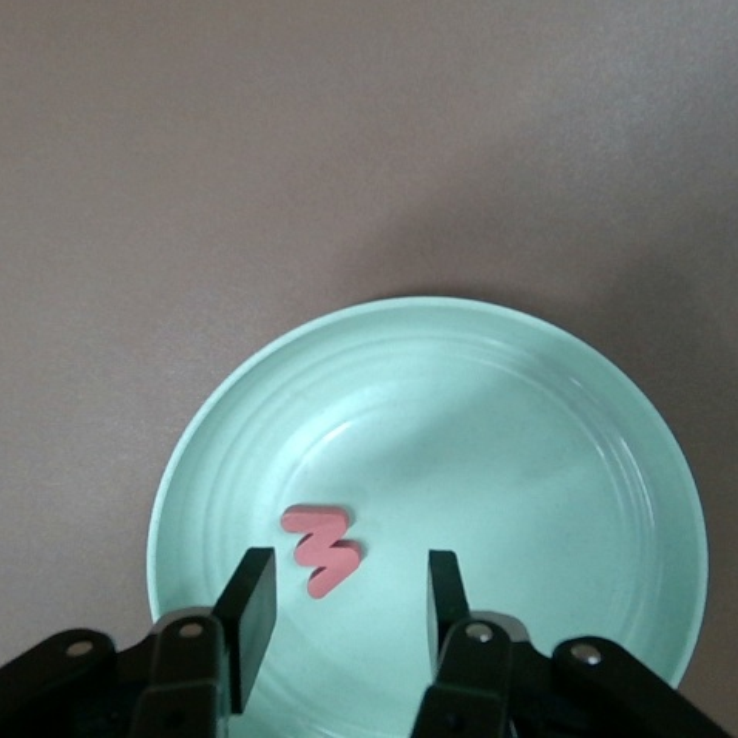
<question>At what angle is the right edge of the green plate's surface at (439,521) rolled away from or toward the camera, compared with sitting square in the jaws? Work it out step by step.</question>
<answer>Normal (right, down, forward): [-0.06, 0.10, -0.99]
Line between the fingertips: [1.00, -0.02, -0.03]
Result: 1 degree toward</answer>
